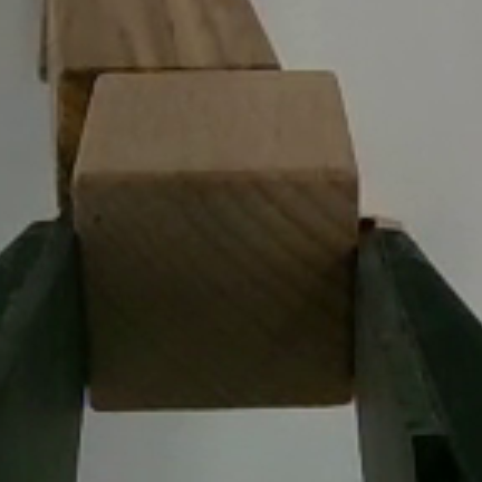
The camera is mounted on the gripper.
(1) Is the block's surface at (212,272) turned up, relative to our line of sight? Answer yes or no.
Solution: no
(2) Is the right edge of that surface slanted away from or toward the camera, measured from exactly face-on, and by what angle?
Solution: 2° toward
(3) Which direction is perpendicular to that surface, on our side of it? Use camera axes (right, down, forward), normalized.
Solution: (0.00, 0.43, -0.90)
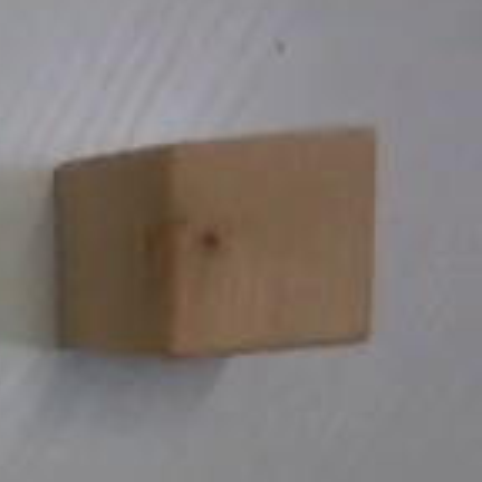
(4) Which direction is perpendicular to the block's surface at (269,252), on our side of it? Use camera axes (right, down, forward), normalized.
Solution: (0.54, -0.01, -0.84)
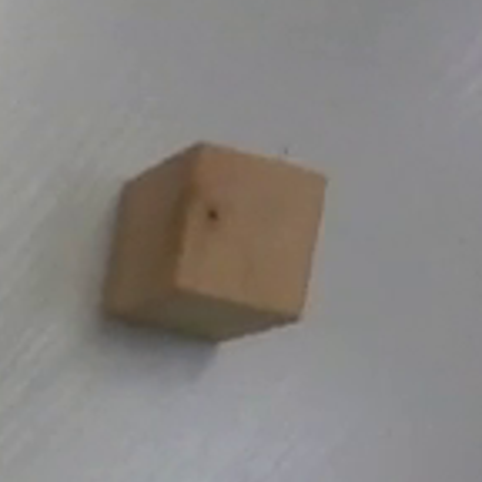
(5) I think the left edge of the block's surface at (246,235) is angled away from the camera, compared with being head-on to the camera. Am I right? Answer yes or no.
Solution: no
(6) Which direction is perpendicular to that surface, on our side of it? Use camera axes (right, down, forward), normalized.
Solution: (0.51, -0.20, -0.84)
